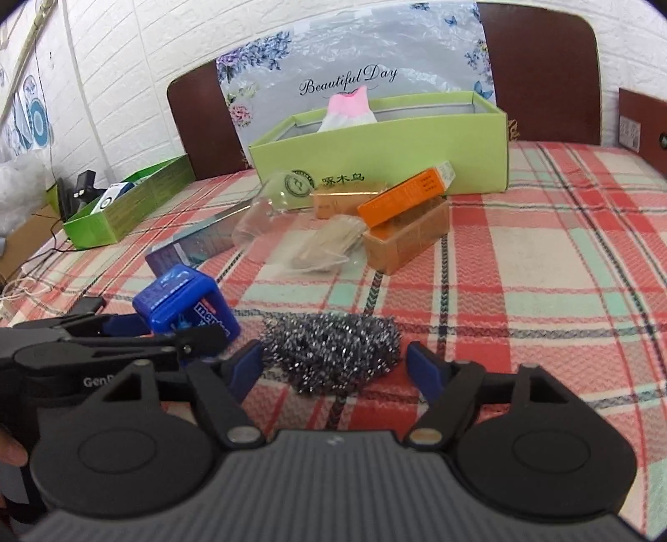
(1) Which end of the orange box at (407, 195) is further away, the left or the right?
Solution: The left end
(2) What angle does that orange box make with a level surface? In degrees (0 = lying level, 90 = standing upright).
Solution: 25°
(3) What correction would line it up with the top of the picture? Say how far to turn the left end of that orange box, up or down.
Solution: Turn it up by 28°
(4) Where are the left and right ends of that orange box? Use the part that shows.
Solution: (361, 219) and (453, 171)
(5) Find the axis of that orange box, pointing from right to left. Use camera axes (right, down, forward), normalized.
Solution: (-0.76, 0.36, 0.54)
